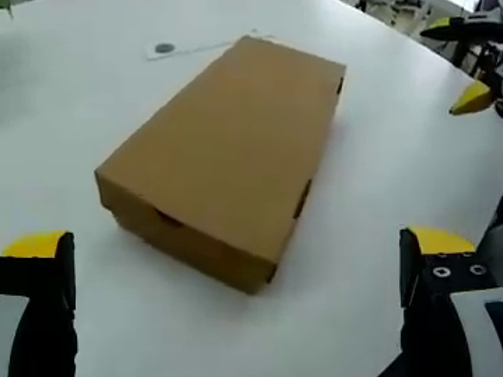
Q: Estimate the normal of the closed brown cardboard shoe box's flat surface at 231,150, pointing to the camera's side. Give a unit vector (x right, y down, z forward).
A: [0.13, -0.58, -0.81]
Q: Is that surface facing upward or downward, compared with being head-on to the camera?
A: Up.
